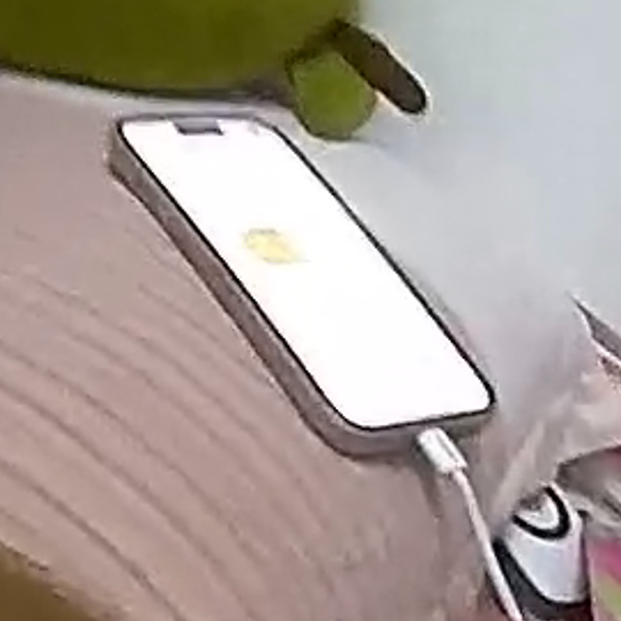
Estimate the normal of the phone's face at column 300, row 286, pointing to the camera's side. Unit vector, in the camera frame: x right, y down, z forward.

x=0.40, y=-0.73, z=-0.56

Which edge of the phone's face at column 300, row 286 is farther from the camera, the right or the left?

the right edge

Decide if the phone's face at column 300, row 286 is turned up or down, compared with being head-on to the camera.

up

